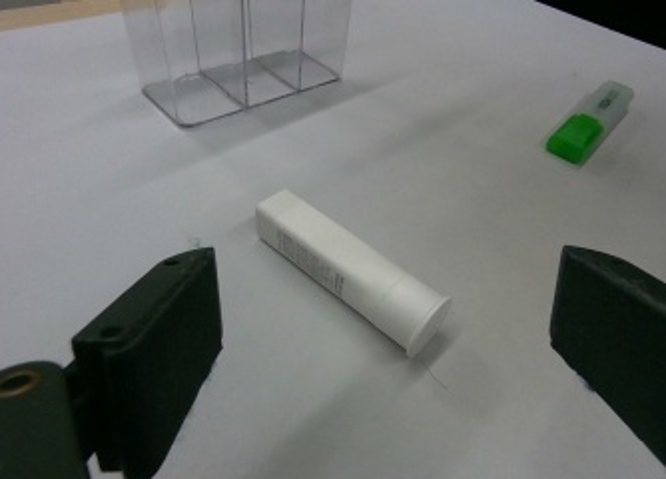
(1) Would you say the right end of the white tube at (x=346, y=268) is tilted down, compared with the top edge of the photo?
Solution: Yes
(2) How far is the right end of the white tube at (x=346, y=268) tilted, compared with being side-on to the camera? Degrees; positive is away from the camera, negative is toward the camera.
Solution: -24
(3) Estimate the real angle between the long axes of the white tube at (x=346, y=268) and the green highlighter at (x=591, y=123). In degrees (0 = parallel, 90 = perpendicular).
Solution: 89 degrees
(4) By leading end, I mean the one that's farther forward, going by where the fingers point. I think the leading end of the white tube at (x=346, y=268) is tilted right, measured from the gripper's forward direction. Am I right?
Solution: No
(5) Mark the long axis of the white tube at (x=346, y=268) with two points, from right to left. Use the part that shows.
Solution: (x=435, y=332) and (x=259, y=205)
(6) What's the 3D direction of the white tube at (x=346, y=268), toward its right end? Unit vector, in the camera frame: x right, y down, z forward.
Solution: [0.74, 0.51, -0.44]
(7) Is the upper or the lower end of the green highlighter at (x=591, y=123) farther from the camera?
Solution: Upper
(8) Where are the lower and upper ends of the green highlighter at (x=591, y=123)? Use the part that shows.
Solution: (x=560, y=158) and (x=624, y=84)
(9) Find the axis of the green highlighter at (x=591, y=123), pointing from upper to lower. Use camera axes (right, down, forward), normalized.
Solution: [-0.66, 0.53, -0.53]
